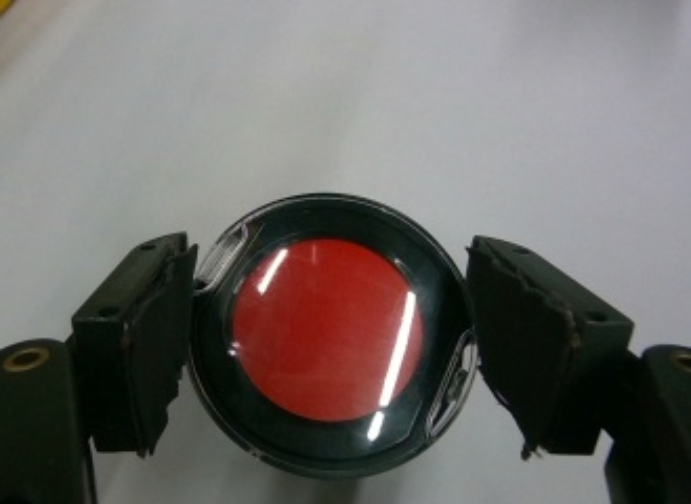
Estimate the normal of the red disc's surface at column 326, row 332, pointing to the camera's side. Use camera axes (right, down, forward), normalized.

(0.15, -0.45, -0.88)

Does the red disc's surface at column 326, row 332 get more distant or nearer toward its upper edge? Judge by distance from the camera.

More distant.

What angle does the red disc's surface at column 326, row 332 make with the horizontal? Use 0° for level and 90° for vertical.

3°.

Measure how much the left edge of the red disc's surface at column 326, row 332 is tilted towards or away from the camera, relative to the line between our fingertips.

Towards by 2°.

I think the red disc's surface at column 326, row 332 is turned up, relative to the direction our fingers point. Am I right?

Yes.

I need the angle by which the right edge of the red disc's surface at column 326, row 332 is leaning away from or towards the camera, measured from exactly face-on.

Away by 7°.

